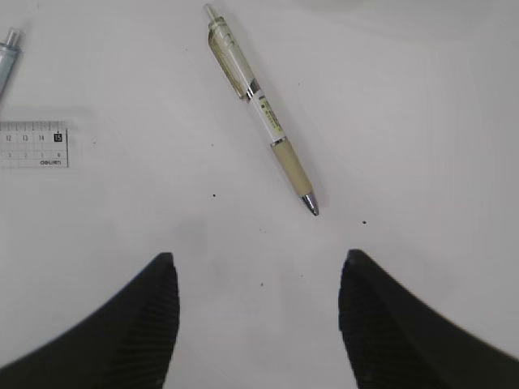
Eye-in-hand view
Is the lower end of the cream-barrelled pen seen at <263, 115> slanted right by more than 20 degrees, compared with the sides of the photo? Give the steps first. Ends: lower <320, 213>; upper <202, 7>
Result: yes
